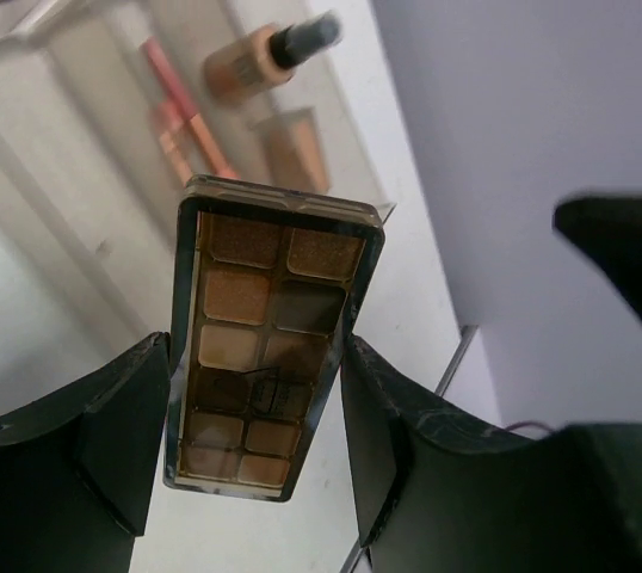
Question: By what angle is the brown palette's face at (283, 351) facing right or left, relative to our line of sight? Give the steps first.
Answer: Normal (right, down, forward): x=0.09, y=0.50, z=-0.86
Result: 1° right.

